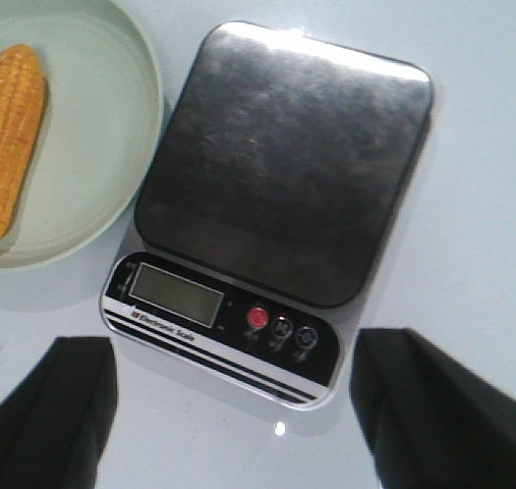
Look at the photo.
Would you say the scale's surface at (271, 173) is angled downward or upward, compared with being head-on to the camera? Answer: Up
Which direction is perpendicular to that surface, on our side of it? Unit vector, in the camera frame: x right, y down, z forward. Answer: (-0.11, -0.12, -0.99)
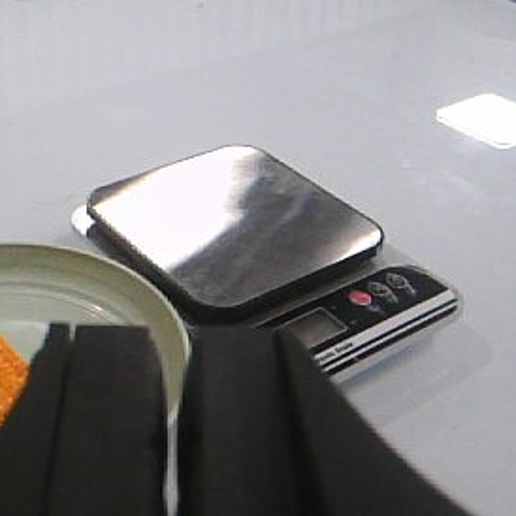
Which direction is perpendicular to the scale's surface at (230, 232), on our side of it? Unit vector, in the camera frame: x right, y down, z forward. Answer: (0.09, -0.82, -0.57)
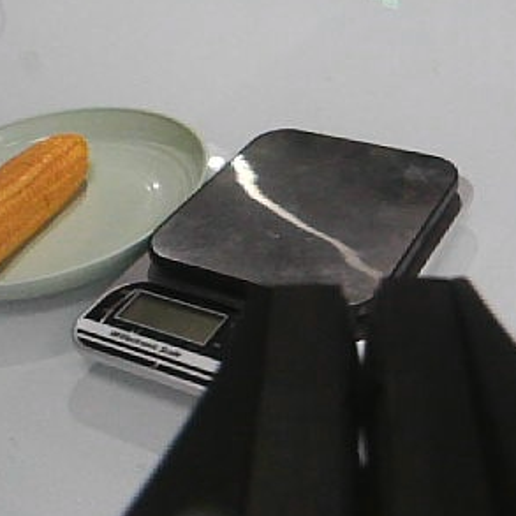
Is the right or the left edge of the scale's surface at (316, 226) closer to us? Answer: Right
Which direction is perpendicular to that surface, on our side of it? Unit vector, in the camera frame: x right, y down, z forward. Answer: (-0.12, -0.78, -0.61)
